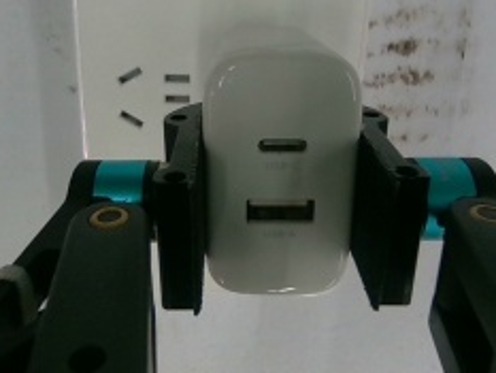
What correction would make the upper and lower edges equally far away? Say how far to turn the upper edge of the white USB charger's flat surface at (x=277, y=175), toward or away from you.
Turn it 22 degrees away from me.
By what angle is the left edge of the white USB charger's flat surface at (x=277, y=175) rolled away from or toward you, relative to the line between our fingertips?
0 degrees.
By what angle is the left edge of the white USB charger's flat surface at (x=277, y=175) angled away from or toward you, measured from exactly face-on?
7 degrees toward.
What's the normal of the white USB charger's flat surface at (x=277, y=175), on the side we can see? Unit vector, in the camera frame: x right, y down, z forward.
x=0.05, y=0.39, z=-0.92
